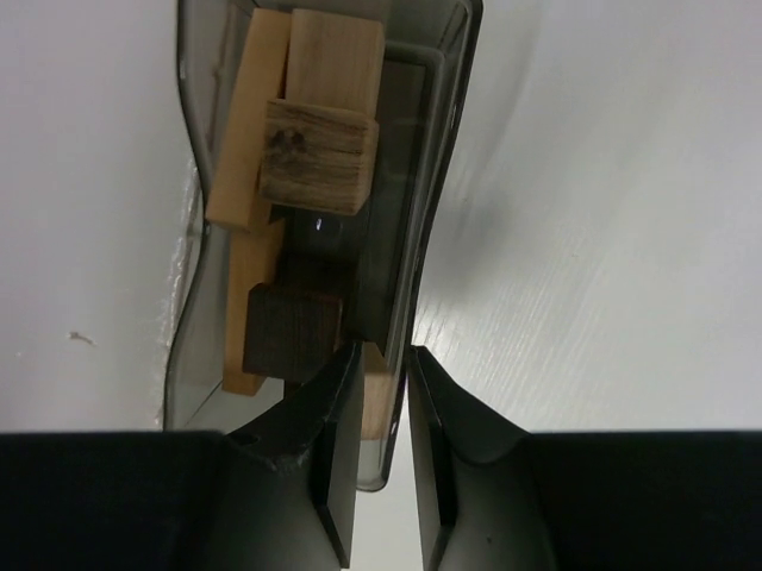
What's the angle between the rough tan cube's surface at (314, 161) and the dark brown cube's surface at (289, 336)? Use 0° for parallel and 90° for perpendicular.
4°
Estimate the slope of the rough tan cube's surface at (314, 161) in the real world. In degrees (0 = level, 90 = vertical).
1°
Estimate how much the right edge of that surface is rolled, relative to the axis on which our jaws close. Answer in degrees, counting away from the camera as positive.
-1
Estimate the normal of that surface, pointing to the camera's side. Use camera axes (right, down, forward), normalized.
[-0.03, 0.29, -0.96]
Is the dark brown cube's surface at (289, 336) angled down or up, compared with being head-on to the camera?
down
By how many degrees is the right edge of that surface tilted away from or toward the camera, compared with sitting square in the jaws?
toward by 3°
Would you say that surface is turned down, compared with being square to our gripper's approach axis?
no
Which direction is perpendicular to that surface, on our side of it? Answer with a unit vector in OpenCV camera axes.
[-0.06, 0.24, -0.97]
